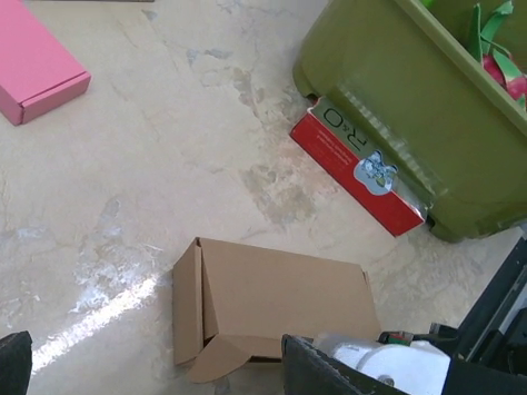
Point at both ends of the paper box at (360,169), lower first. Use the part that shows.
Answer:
(415,228) and (307,111)
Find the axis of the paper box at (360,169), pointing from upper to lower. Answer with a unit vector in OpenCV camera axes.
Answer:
(0.69, 0.73, 0.04)
